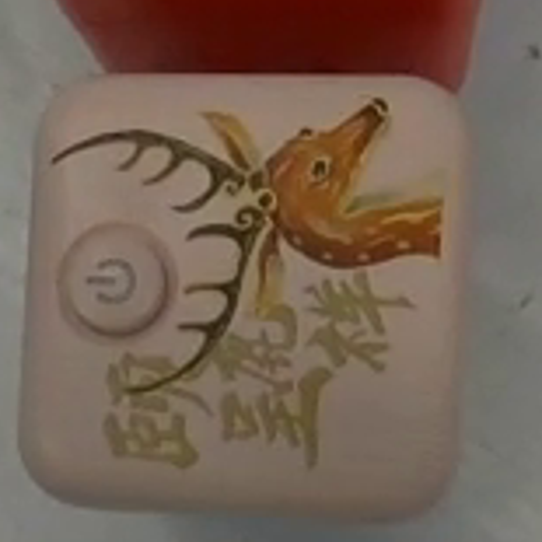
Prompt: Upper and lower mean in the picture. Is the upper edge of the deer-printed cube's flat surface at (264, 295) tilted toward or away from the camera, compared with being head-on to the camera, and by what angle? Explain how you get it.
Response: Normal (right, down, forward): [-0.08, -0.16, -0.98]
Result: Away by 8 degrees

